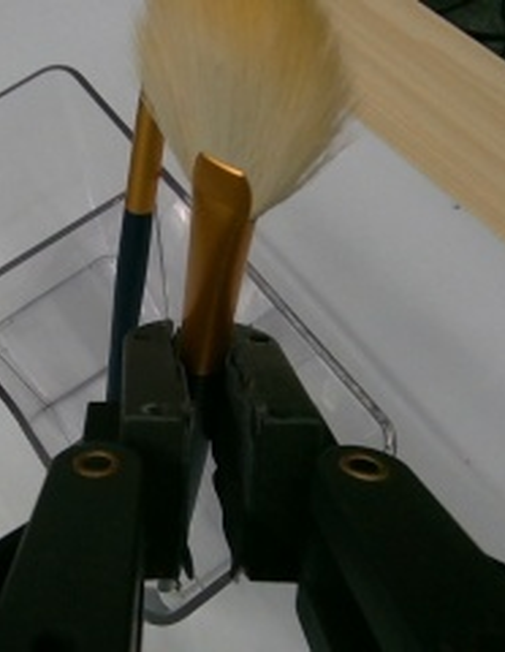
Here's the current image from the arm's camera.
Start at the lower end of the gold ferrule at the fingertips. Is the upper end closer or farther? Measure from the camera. Closer.
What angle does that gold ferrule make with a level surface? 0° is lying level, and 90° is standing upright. 53°.
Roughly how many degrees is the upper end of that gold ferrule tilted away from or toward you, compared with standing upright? 37° away from me.
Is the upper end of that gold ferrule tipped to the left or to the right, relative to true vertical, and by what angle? 5° to the right.
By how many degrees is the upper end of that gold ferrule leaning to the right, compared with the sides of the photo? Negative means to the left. 6
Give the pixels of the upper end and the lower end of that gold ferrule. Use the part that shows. column 228, row 155 and column 204, row 374
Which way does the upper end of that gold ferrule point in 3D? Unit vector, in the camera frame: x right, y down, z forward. [0.13, -0.86, -0.50]
